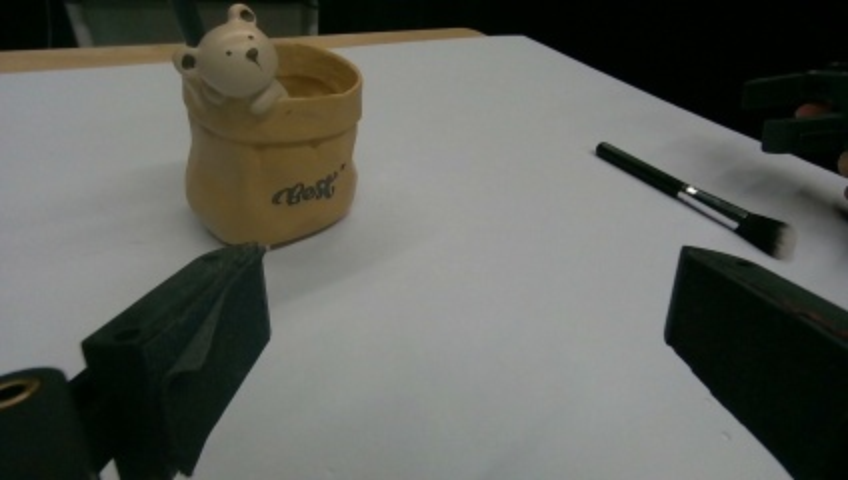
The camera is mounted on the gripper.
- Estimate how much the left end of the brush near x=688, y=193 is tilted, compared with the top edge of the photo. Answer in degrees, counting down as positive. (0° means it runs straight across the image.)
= -27
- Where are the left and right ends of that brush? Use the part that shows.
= x=597, y=146 and x=797, y=249
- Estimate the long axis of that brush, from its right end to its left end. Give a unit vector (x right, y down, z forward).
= x=-0.67, y=-0.55, z=0.49
